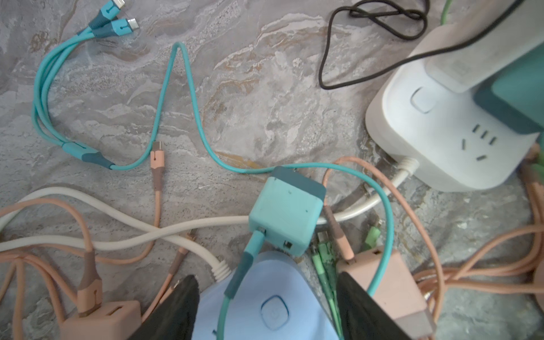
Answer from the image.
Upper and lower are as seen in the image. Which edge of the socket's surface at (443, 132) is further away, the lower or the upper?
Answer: upper
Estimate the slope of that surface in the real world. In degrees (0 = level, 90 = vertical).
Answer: 2°
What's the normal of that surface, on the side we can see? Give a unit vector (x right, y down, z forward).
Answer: (-0.04, -0.13, -0.99)
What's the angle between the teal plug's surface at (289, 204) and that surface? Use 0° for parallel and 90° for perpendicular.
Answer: 20°
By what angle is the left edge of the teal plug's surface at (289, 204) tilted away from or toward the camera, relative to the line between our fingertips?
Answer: away by 2°
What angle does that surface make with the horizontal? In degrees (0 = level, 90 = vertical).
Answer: 19°
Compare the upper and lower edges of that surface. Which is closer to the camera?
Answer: lower
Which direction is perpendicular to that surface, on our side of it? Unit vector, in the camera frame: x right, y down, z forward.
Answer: (0.00, -0.47, -0.88)
